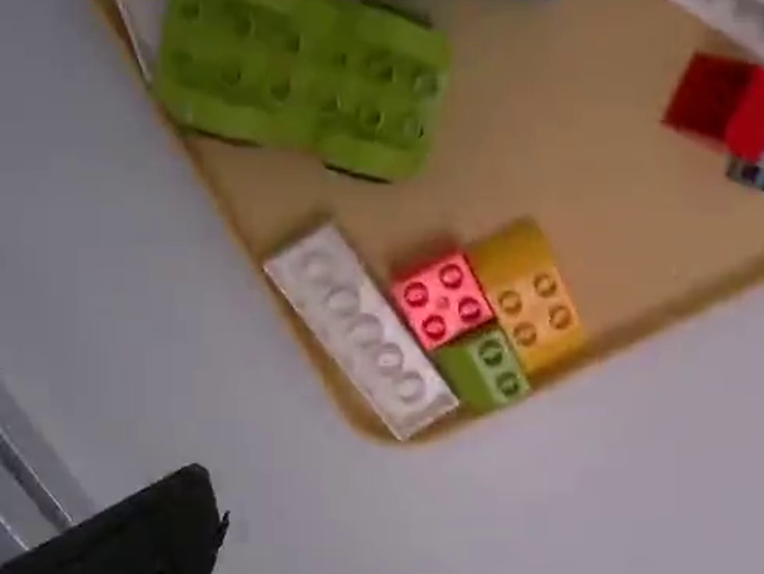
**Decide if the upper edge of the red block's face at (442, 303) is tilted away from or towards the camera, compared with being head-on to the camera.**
Towards.

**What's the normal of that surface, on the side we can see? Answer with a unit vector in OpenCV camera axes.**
x=-0.15, y=0.19, z=-0.97

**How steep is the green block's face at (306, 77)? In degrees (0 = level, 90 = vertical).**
8°.

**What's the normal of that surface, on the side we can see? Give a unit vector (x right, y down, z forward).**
x=0.11, y=0.27, z=-0.96

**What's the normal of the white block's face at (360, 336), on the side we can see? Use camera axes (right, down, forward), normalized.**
x=-0.07, y=0.32, z=-0.94

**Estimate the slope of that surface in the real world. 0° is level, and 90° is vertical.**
3°.

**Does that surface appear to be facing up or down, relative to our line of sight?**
Down.

